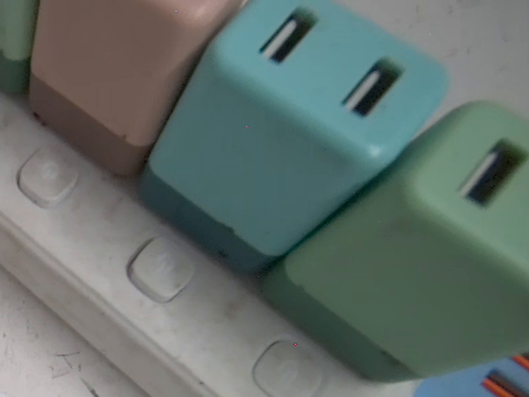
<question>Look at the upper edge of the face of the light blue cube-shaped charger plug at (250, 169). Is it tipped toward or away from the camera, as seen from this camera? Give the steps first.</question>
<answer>Normal (right, down, forward): [-0.44, 0.57, -0.69]
Result: Toward</answer>
